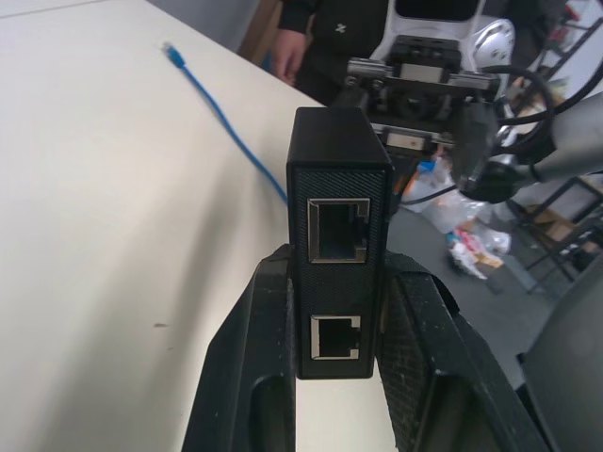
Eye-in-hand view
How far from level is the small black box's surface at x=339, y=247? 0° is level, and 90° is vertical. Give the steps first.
Normal (right, down, forward): x=-0.10, y=0.28, z=-0.95
Up: x=0.50, y=-0.68, z=-0.53
Result: 75 degrees
